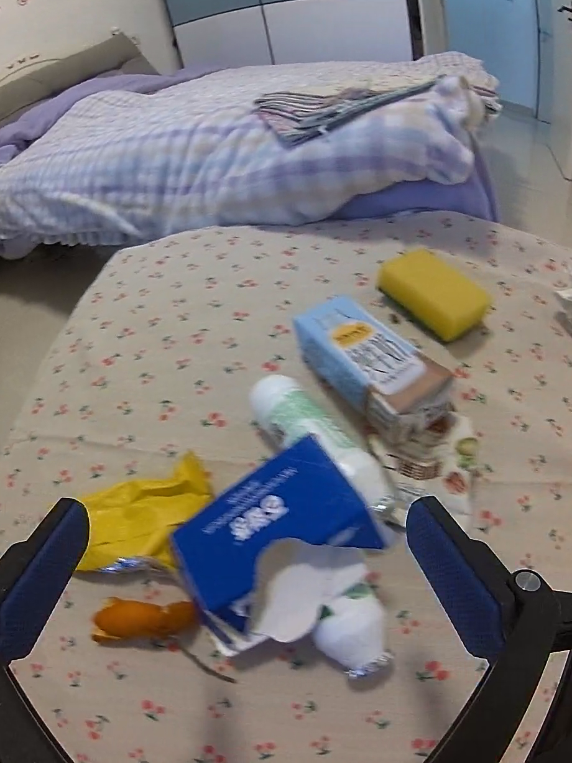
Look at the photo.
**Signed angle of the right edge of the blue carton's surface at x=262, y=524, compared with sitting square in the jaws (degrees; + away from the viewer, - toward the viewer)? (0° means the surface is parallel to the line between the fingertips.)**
-24

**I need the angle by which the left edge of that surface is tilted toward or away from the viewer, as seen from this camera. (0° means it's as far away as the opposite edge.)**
away from the viewer by 22°

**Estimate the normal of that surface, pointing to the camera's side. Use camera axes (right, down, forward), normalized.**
(-0.32, -0.45, -0.83)

